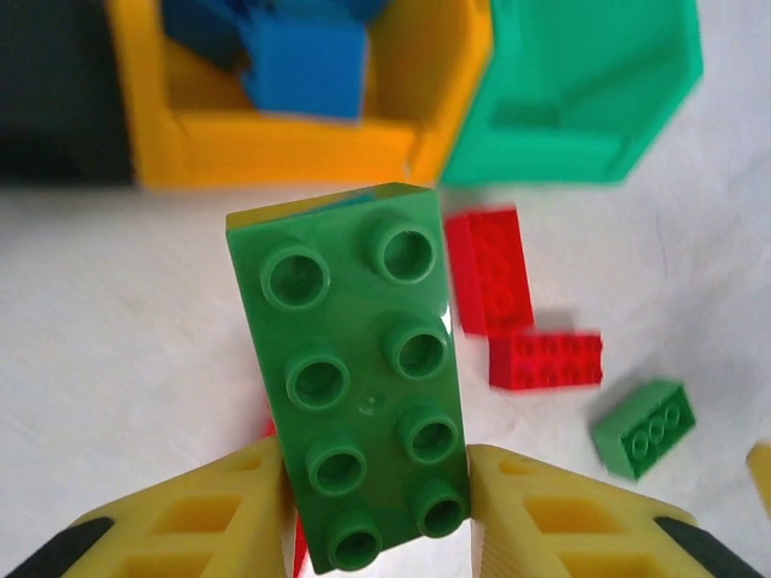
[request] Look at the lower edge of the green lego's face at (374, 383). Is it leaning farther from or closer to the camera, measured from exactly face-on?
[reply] Farther
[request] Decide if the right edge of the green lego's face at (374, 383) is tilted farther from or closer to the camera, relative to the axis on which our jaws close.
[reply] Farther
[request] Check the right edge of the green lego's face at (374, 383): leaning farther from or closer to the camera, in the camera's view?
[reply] Farther
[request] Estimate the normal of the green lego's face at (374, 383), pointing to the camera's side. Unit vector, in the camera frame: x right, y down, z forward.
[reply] [0.27, 0.24, -0.93]
